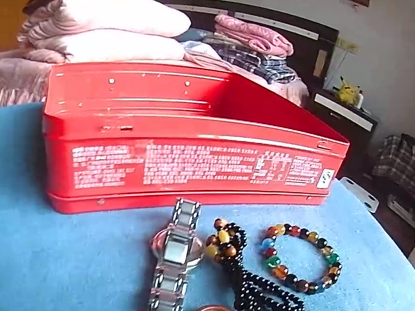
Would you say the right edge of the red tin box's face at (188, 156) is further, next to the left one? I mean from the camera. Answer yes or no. Yes.
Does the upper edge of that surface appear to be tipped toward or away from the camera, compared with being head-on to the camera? Toward.
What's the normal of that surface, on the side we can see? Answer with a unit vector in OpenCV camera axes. x=0.39, y=0.45, z=-0.81
